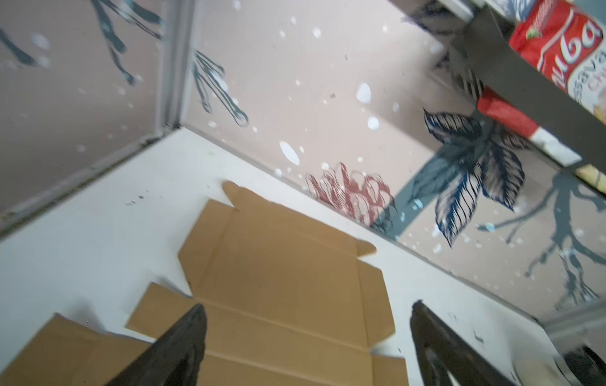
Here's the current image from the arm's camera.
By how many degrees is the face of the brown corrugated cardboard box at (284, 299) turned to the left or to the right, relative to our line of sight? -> Right by 24°.
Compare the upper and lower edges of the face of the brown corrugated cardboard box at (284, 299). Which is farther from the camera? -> Upper.
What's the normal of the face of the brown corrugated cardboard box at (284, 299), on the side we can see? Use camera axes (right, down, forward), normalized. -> (0.44, -0.67, -0.60)
